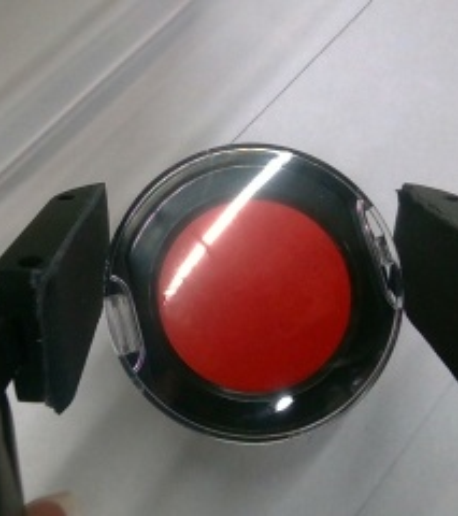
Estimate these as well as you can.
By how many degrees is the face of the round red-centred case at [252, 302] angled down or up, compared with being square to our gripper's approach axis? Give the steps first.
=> Normal (right, down, forward): x=0.02, y=-0.16, z=-0.99
Fingers: x=-0.01, y=-0.30, z=0.95
Result: 27 degrees up
